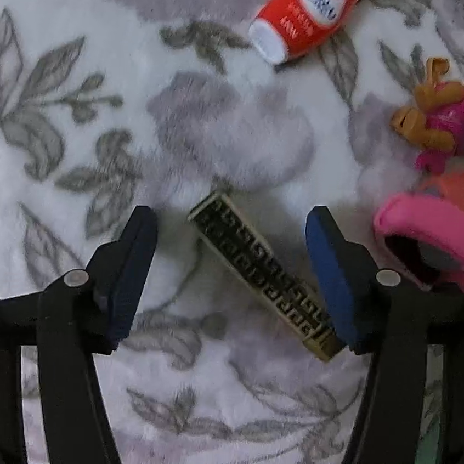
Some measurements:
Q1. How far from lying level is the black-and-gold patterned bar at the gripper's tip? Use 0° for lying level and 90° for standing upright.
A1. 1°.

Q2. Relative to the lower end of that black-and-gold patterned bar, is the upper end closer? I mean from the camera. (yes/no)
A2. Yes.

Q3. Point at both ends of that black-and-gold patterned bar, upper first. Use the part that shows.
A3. (x=199, y=202) and (x=341, y=350)

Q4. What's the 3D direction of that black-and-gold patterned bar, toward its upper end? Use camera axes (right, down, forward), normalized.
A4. x=-0.65, y=-0.73, z=-0.20

